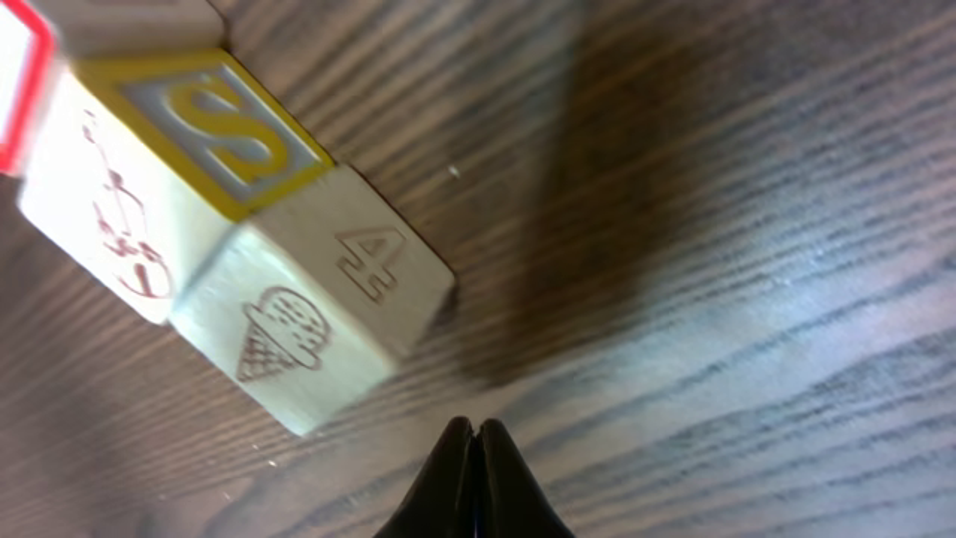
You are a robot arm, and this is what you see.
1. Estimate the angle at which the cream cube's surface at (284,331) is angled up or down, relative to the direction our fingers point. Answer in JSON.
{"direction": "down", "degrees": 3}
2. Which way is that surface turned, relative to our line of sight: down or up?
down
